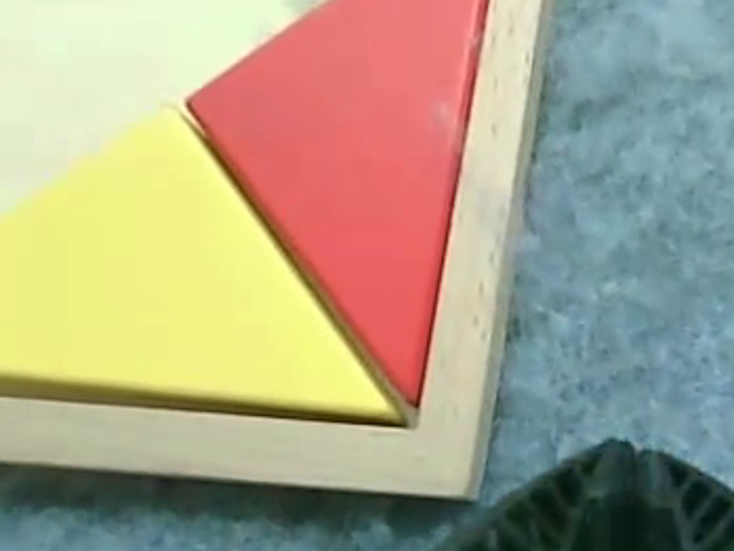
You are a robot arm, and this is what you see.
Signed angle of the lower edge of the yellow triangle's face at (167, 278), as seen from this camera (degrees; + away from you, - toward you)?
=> -19
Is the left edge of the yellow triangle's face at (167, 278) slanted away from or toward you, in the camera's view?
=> away
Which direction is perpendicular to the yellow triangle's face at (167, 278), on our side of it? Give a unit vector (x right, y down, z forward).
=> x=-0.34, y=-0.29, z=-0.89
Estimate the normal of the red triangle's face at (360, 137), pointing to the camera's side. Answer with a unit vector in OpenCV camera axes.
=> x=-0.33, y=-0.30, z=-0.90
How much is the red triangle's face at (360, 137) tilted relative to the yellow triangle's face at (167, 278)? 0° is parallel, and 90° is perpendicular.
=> 1 degree
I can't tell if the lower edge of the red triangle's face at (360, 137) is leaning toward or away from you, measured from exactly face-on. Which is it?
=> toward
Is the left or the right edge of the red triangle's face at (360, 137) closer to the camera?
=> the right edge
